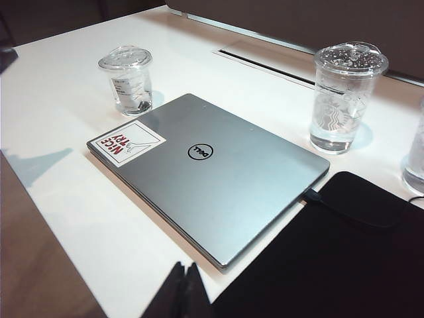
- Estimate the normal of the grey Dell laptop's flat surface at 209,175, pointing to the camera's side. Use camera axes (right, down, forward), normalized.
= (-0.05, -0.74, -0.67)
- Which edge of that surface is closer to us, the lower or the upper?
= lower
